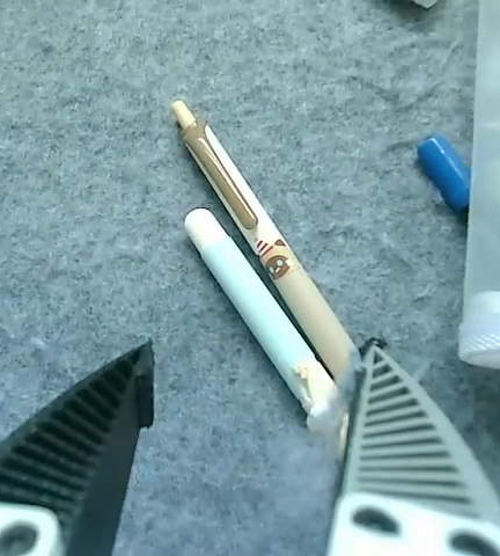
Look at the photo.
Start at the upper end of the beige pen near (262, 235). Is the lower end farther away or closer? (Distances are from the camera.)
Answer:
Closer.
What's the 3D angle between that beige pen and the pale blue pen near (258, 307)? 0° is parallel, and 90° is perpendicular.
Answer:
5 degrees.
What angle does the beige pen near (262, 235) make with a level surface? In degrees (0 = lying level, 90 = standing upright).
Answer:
3 degrees.
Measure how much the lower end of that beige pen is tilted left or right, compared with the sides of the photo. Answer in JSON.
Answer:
{"direction": "right", "degrees": 33}
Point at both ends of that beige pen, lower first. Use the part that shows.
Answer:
(351, 372) and (175, 101)
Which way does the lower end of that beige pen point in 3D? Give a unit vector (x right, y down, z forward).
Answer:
x=0.52, y=0.84, z=-0.18
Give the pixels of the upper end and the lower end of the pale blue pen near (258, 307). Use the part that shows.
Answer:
(192, 211) and (328, 411)
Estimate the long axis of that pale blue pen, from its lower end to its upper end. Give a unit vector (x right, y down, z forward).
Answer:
x=-0.55, y=-0.80, z=0.24
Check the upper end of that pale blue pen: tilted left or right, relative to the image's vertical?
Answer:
Left.
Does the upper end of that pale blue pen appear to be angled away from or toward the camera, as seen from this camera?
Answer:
Away.
